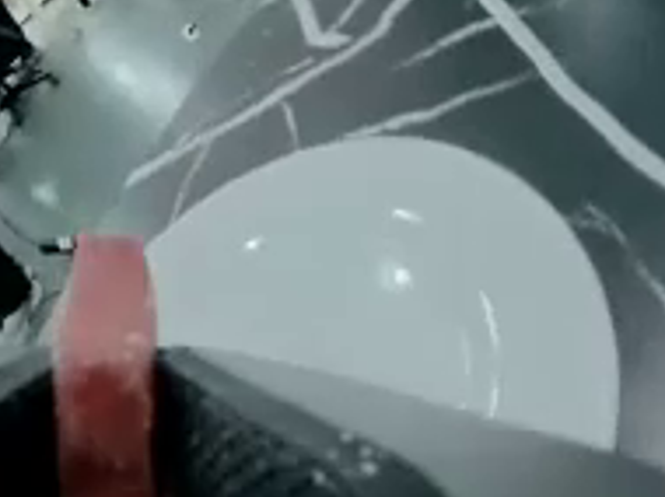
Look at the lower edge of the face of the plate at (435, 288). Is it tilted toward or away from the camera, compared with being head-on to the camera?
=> Toward.
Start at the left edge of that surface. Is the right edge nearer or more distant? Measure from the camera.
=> Nearer.
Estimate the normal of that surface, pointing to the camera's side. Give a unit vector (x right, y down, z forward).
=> (-0.48, -0.52, -0.71)
